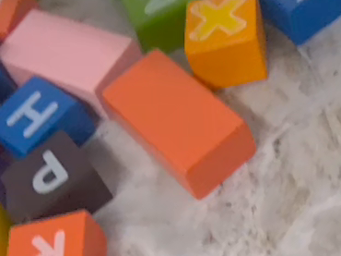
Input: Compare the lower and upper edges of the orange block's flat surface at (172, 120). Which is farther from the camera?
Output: The upper edge.
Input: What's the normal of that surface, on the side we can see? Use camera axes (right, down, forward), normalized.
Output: x=-0.40, y=-0.65, z=-0.65
